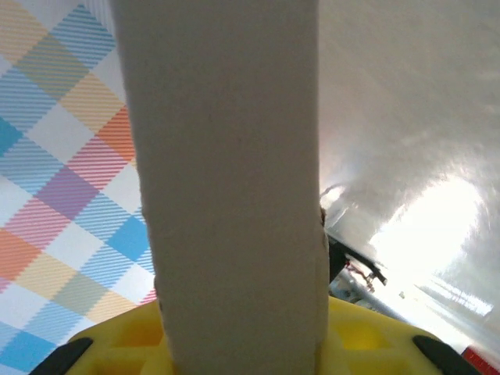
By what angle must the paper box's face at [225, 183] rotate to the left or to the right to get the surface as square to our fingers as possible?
turn it 3° left
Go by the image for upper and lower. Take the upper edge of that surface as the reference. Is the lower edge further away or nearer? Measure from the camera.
further away
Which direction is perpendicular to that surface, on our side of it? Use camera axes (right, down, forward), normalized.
x=0.06, y=0.20, z=-0.98
